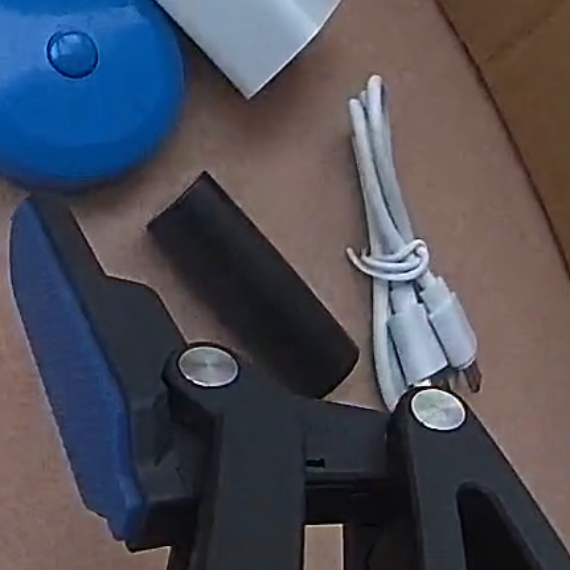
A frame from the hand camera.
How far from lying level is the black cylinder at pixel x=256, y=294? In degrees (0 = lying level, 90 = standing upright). 2 deg
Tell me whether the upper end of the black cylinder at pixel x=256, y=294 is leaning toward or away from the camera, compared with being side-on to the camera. Toward
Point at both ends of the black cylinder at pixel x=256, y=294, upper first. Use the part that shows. x=172, y=200 and x=337, y=388
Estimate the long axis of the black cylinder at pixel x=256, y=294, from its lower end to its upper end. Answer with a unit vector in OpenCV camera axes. (-0.66, -0.72, -0.21)
